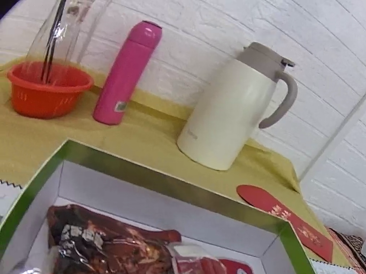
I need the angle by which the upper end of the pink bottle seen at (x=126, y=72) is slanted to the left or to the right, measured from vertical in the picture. 26 degrees right
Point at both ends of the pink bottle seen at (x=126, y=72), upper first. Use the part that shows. (x=153, y=23) and (x=104, y=124)
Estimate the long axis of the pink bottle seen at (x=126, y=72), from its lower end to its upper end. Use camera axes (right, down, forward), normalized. (0.41, -0.88, -0.26)
